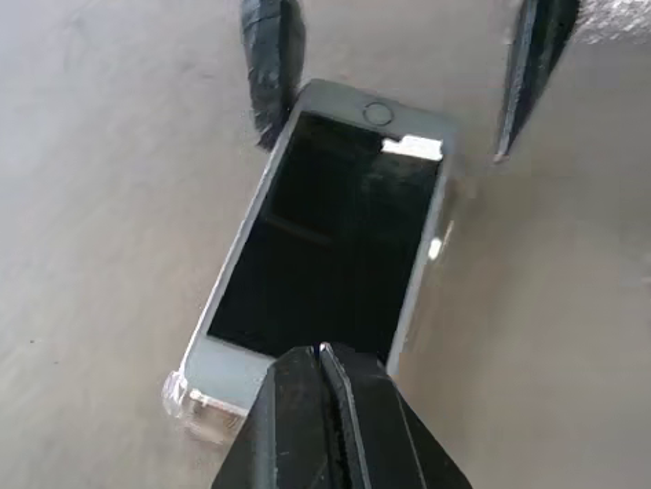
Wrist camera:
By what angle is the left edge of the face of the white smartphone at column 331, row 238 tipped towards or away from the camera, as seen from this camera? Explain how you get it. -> Normal (right, down, forward): (0.10, -0.52, -0.85)
Result: Towards by 8 deg
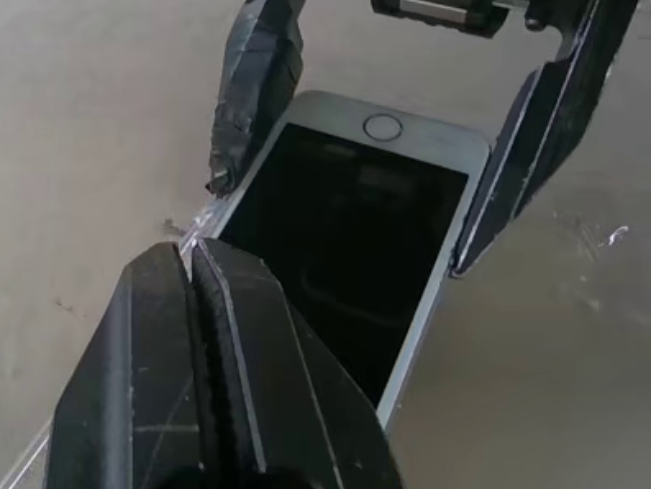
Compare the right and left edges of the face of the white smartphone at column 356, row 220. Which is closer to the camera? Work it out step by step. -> Normal (right, down, forward): (0.09, -0.53, -0.84)
Result: Left
